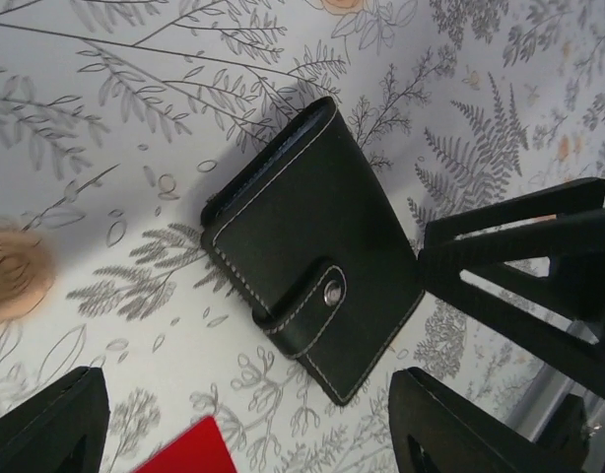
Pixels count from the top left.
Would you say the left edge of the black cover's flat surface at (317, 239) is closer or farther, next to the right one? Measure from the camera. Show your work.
Normal (right, down, forward): x=0.65, y=0.11, z=-0.75
Result: closer
